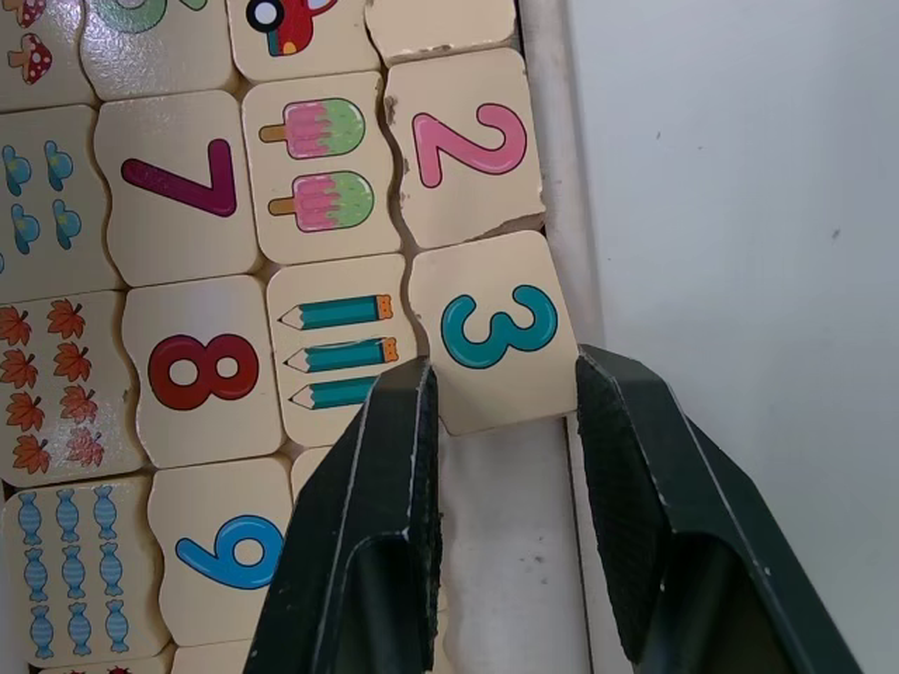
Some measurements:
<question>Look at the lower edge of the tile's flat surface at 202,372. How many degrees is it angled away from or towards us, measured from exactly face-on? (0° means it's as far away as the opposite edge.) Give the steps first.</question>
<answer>Normal (right, down, forward): x=0.04, y=0.04, z=-1.00
Result: 6° away from us</answer>
